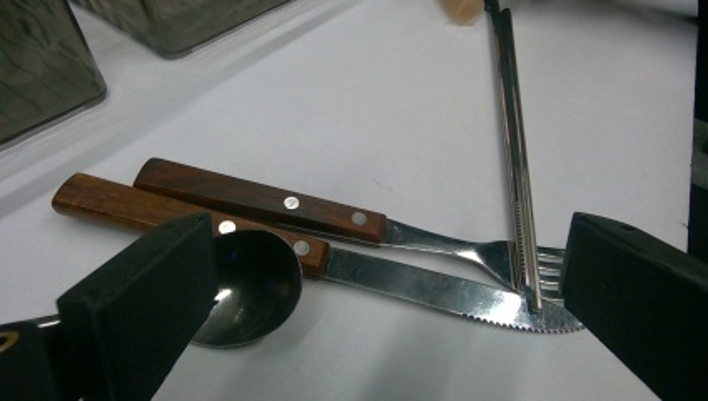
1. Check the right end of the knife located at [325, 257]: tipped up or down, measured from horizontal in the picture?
Down.
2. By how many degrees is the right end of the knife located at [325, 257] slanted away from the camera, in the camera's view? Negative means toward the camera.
1
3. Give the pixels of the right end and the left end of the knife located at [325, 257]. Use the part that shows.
[581, 332] and [62, 177]
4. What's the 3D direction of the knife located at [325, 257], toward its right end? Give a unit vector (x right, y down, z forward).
(0.96, 0.29, 0.04)
